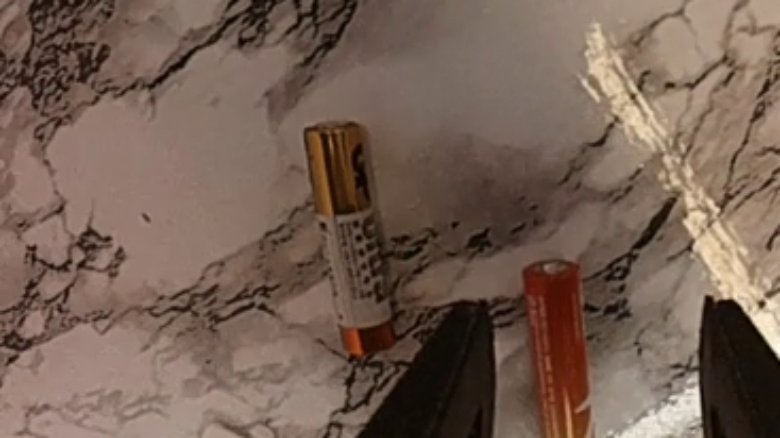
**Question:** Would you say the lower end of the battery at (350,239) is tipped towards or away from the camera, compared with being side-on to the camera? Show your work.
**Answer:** Ends: lower (374,354); upper (330,123)
Axis, upper to lower (right, down, forward): [0.15, 0.96, 0.23]
Result: away

